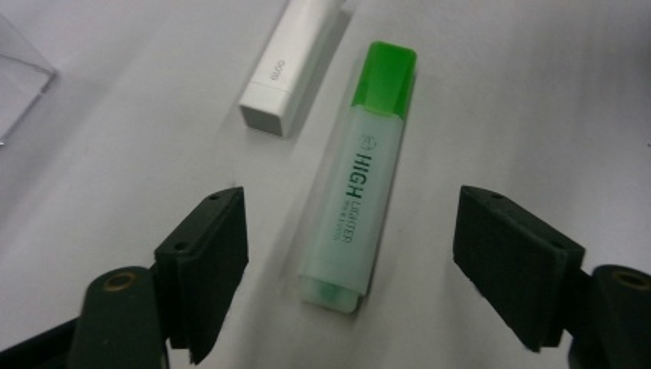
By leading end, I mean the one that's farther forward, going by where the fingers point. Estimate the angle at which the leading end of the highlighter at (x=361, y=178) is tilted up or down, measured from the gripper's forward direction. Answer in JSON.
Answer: {"direction": "up", "degrees": 48}
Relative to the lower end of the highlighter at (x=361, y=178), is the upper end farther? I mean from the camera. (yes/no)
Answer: Yes
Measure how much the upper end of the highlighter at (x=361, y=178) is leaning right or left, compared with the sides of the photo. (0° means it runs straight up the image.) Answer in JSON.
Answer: {"direction": "right", "degrees": 15}
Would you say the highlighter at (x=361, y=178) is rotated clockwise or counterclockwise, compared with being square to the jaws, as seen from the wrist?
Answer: Clockwise
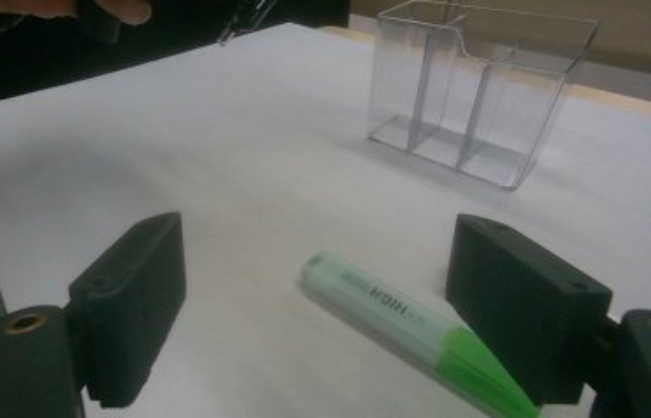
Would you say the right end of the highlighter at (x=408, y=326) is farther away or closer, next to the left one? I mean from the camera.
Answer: Closer
